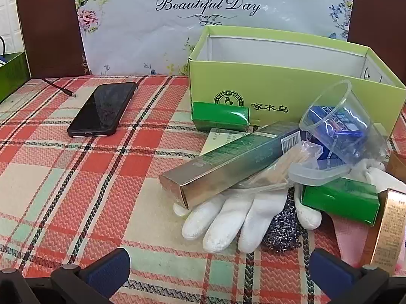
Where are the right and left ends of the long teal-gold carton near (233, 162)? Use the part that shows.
(299, 126) and (168, 198)
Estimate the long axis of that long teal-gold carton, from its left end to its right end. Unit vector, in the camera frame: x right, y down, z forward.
[0.78, -0.38, 0.50]
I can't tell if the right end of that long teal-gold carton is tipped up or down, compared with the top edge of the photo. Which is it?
Up
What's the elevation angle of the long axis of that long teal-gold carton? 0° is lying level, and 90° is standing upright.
2 degrees
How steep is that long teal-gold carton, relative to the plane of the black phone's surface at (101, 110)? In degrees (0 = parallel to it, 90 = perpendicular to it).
2 degrees
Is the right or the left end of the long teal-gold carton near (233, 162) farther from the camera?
Right
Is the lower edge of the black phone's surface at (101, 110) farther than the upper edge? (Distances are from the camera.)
No
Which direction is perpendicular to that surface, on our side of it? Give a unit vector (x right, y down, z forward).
[-0.02, -0.77, -0.64]
